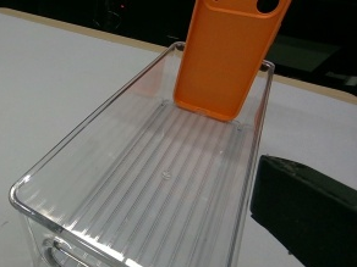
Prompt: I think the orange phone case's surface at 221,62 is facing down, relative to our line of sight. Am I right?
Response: yep

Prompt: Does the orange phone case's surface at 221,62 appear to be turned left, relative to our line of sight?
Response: yep

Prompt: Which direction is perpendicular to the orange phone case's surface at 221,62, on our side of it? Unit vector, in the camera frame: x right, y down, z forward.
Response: [-0.29, 0.49, -0.82]

